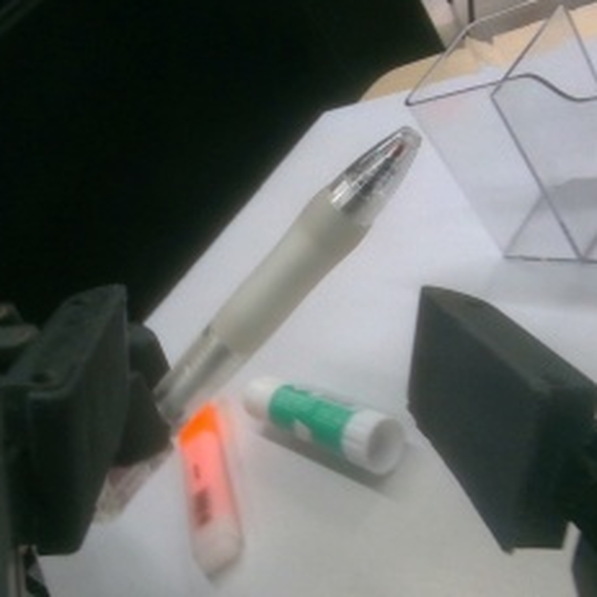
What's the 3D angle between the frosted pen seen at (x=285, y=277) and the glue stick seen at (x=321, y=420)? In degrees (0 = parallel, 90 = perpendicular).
51°.
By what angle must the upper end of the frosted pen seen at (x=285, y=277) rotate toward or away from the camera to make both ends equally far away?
Turn it 26° away from the camera.
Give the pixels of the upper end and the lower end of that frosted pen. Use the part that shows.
(x=414, y=132) and (x=163, y=415)
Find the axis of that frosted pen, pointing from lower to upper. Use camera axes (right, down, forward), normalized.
(0.62, -0.67, -0.40)
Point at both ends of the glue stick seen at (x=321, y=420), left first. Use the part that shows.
(x=246, y=389) and (x=401, y=454)
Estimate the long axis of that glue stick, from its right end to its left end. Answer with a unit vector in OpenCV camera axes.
(-0.63, -0.10, 0.77)
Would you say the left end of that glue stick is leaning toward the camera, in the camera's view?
No.
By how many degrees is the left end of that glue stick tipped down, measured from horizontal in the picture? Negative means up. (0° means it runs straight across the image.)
-23
